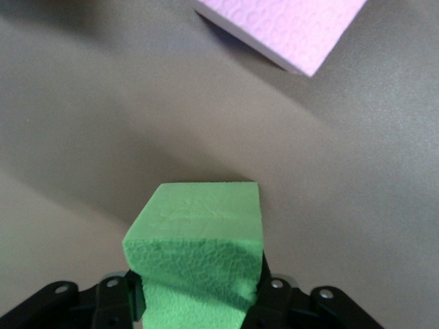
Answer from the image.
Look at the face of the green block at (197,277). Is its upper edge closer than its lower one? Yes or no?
yes
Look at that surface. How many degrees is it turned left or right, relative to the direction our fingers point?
5° left
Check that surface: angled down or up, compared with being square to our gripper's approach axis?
down
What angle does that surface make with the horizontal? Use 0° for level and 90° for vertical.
3°
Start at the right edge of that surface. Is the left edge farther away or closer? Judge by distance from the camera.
farther away
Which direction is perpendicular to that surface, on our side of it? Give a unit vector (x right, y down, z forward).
(-0.09, 0.33, -0.94)
